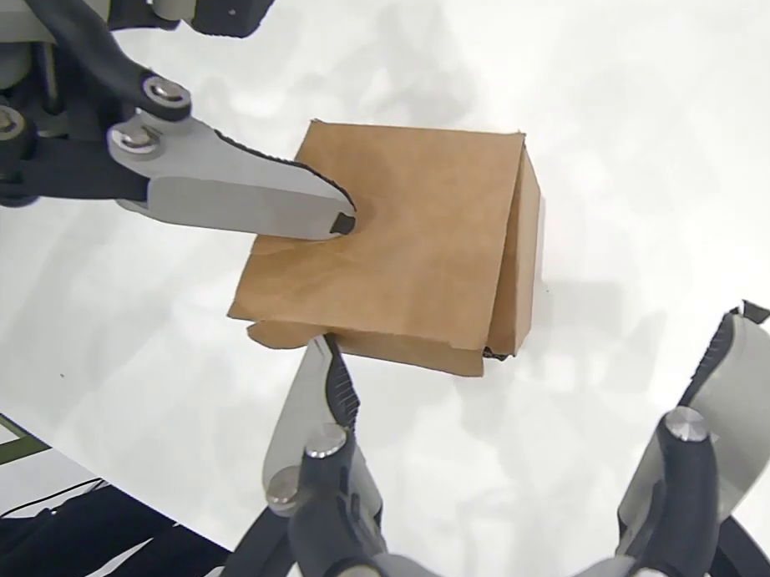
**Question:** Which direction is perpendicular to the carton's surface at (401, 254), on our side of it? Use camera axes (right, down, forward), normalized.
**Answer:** [-0.34, -0.40, -0.85]

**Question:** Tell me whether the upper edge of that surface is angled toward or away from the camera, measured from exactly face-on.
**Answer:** Away from the camera

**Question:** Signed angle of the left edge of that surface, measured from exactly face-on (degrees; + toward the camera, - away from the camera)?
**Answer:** -20

